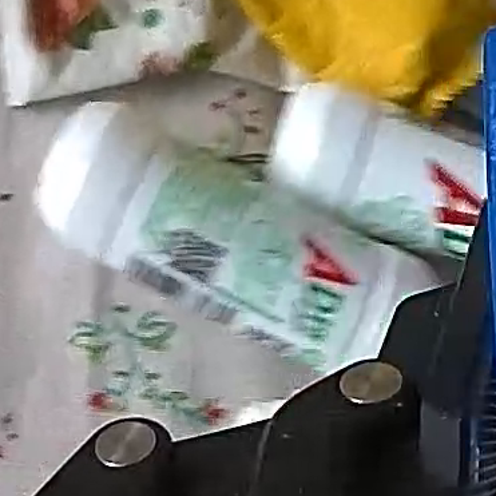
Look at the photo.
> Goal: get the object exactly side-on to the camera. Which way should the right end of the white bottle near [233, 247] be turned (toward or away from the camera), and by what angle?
turn it 1 degree away from the camera
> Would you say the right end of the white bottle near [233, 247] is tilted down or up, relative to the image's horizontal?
down
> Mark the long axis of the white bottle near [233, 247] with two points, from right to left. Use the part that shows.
[422, 339] and [54, 139]
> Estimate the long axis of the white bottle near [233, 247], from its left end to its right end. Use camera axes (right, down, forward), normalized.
(0.89, 0.45, 0.00)
